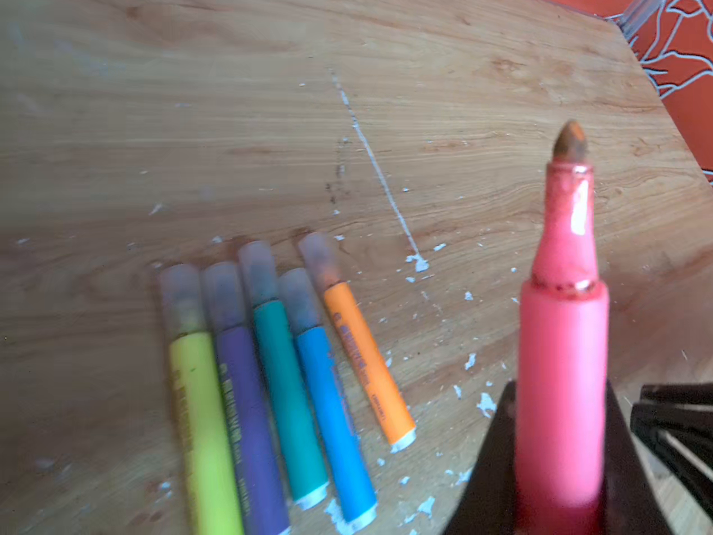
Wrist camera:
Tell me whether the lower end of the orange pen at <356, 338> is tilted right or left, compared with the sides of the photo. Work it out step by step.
Ends: lower <407, 446>; upper <308, 234>
Result: Right

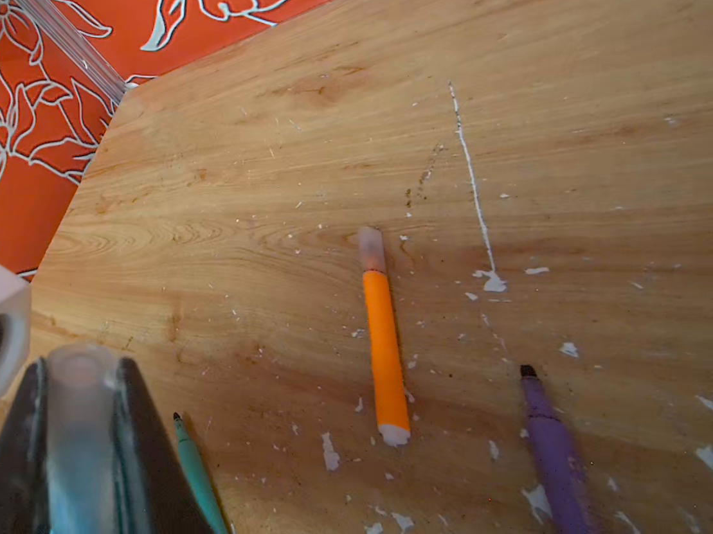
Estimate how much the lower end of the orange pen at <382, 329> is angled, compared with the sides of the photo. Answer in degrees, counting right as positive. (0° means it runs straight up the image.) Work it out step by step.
Ends: lower <396, 447>; upper <369, 227>
Result: 7

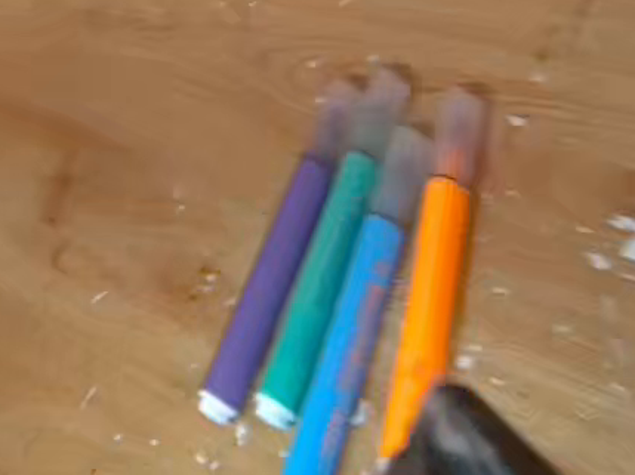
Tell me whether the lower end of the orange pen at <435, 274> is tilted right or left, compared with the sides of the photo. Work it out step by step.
Ends: lower <397, 468>; upper <469, 94>
Result: Left

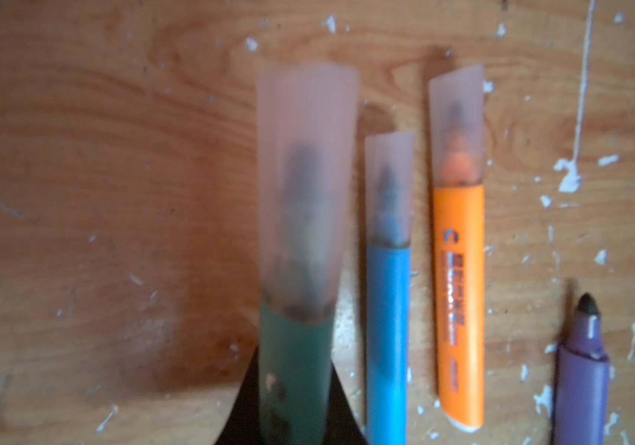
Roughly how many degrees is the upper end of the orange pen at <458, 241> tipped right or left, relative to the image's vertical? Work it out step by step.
Ends: upper <456, 70>; lower <459, 429>
Result: 0°

